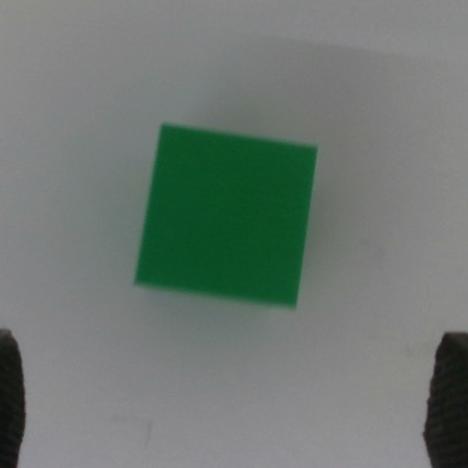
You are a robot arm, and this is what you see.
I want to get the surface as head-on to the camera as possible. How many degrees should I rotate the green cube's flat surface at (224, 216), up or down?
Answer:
Turn it 5° down
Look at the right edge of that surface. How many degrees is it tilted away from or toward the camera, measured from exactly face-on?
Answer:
5° away from the camera
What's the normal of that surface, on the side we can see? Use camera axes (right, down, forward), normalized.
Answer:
(0.10, -0.06, -0.99)
